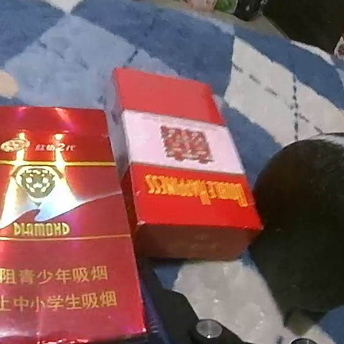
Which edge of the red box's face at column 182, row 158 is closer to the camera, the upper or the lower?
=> Lower.
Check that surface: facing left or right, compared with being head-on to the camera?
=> Right.
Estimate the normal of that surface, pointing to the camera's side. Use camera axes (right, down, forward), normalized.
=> [0.38, -0.60, -0.71]
